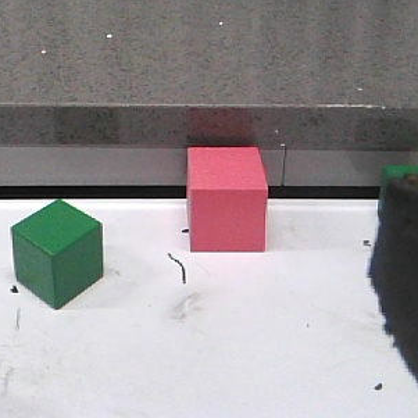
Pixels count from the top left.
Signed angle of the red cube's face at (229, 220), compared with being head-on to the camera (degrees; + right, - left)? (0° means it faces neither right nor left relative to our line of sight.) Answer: 6
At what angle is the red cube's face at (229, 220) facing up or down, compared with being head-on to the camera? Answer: 39° down
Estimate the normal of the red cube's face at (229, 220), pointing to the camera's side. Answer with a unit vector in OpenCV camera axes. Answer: x=0.06, y=0.62, z=-0.78
